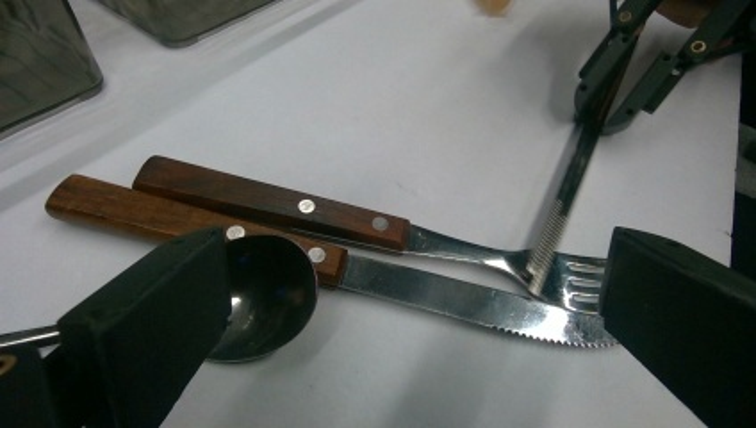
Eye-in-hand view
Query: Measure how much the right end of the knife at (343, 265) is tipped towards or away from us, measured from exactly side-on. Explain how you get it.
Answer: Ends: right (615, 345); left (56, 179)
Axis, left to right (right, down, forward): (0.95, 0.29, 0.07)
Result: Away by 2 degrees.
